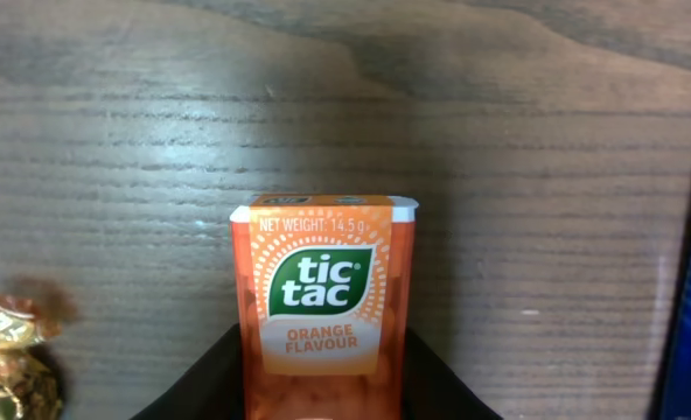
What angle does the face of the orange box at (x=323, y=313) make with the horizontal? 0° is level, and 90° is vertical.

4°

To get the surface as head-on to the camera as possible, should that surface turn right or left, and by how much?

turn it left by 1°

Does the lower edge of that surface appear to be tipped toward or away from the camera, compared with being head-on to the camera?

away

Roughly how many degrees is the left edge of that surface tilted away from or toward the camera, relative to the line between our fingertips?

toward by 3°

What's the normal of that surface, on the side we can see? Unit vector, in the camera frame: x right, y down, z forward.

x=0.07, y=0.14, z=-0.99

